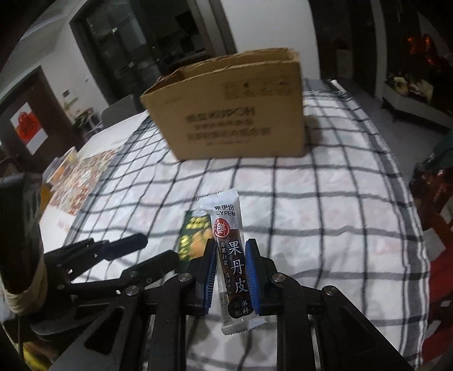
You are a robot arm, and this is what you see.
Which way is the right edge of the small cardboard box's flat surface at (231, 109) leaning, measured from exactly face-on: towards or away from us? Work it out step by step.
Normal (right, down, forward): (-0.24, 0.79, -0.56)
Result: towards us
